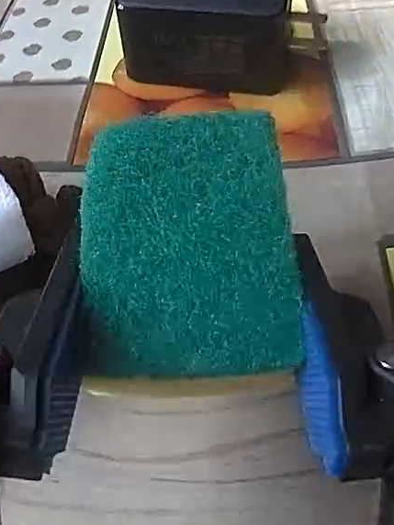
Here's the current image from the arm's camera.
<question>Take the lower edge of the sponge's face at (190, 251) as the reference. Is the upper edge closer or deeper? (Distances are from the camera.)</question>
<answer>Deeper.</answer>
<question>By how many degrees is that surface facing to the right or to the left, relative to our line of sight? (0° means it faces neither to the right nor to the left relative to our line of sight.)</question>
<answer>3° to the left.</answer>
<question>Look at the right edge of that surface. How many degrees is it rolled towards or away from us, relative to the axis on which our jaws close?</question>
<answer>3° towards us.</answer>
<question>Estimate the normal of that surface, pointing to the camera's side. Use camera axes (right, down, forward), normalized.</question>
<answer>(-0.04, -0.39, -0.92)</answer>
